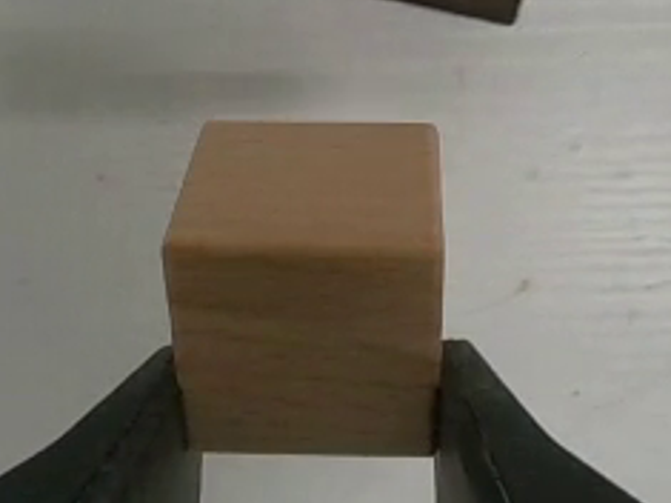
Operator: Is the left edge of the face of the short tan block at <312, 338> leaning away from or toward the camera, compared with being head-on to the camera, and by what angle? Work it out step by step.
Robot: Normal (right, down, forward): (-0.06, 0.48, -0.87)
Result: away by 5°
